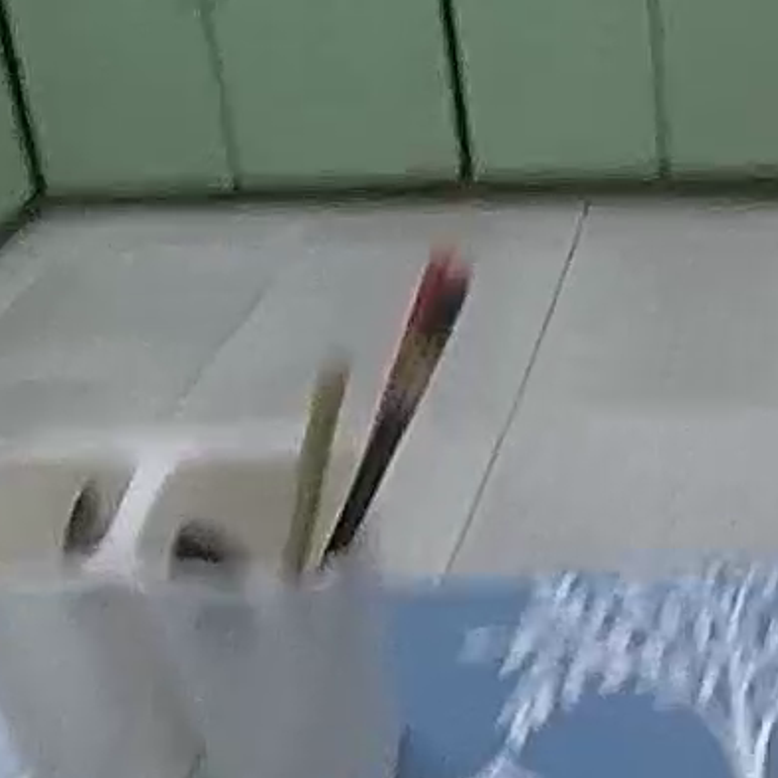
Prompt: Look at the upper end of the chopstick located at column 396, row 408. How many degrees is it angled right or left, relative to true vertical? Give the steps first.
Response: Ends: upper column 457, row 254; lower column 332, row 562
Axis, lower to upper (right, down, forward): x=0.29, y=-0.74, z=-0.60
Up: x=-0.13, y=-0.85, z=-0.52
Result: Right by 24 degrees.

